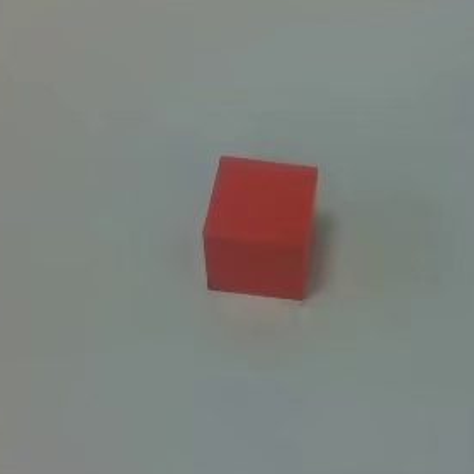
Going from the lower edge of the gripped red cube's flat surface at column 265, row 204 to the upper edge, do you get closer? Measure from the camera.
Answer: no
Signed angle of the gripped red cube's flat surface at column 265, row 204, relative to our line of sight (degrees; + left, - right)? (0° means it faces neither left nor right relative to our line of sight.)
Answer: 1
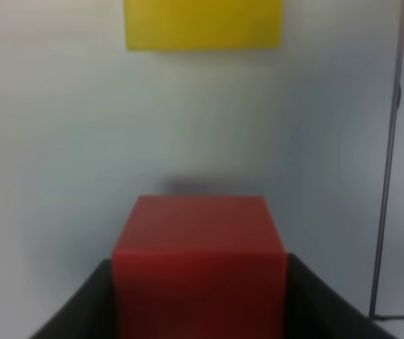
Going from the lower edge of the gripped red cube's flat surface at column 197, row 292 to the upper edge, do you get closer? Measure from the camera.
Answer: yes
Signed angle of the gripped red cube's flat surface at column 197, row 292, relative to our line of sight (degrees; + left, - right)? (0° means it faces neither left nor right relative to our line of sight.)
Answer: -2
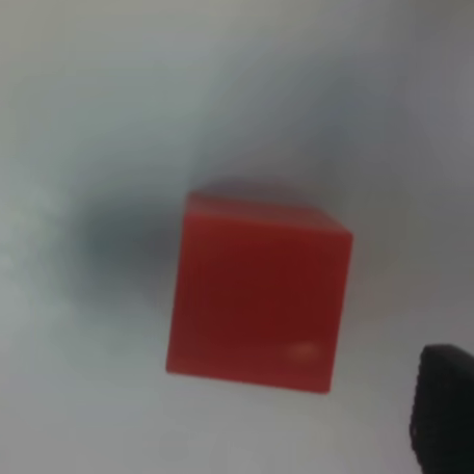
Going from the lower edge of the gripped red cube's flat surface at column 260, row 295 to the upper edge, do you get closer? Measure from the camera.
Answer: yes
